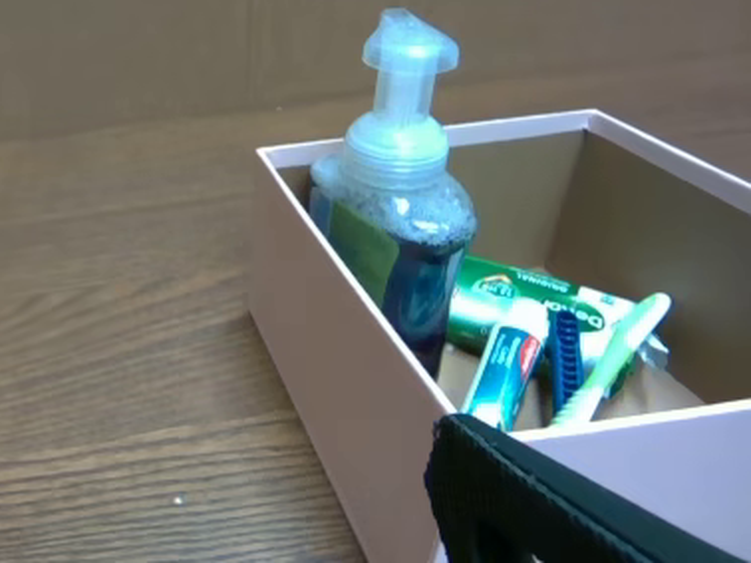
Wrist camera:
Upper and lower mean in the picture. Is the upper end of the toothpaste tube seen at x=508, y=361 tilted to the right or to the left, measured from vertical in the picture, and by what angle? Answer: To the right by 20 deg.
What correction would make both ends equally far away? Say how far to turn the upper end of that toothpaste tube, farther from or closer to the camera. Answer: Turn it closer to the camera by 43 deg.
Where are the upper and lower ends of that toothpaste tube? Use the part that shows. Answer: x=530, y=300 and x=485, y=422
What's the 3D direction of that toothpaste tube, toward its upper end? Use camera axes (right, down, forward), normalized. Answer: [0.36, -0.63, 0.69]
